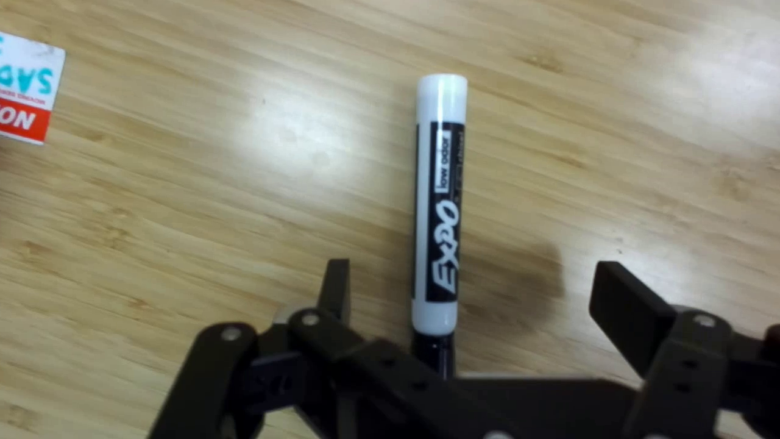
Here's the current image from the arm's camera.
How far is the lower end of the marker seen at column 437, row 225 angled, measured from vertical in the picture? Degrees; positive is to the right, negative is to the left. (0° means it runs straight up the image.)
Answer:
-2
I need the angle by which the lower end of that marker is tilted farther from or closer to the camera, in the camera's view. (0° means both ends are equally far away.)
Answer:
3° farther
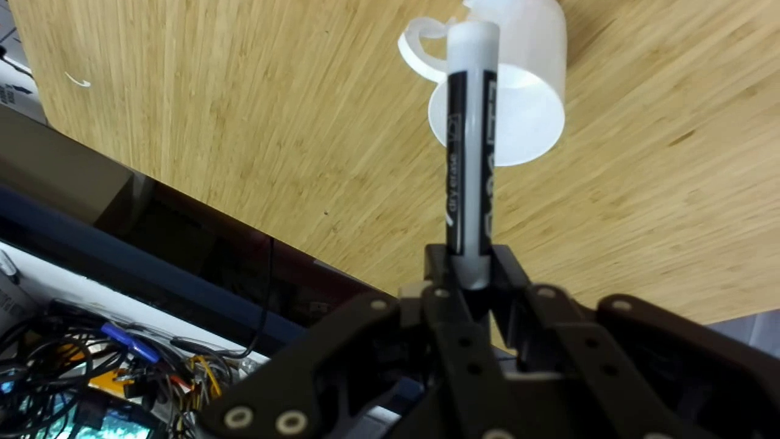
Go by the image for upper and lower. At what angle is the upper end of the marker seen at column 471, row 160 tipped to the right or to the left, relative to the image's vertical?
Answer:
2° right
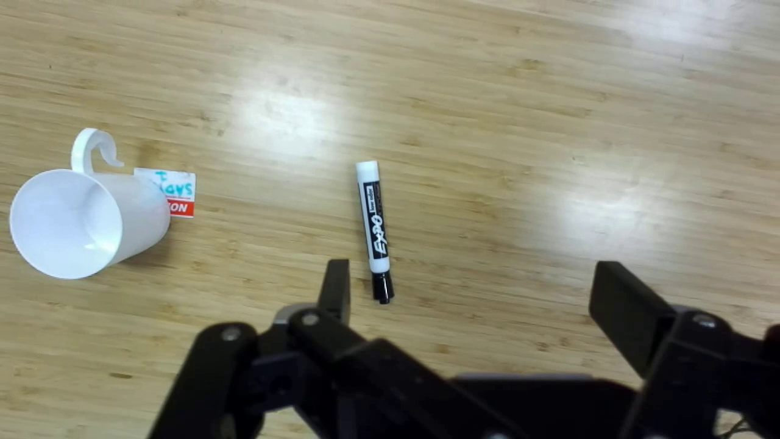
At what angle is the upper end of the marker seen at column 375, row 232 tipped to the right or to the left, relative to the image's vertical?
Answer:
7° left
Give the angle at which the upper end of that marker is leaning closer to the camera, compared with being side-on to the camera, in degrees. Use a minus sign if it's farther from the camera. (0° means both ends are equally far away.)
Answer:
11
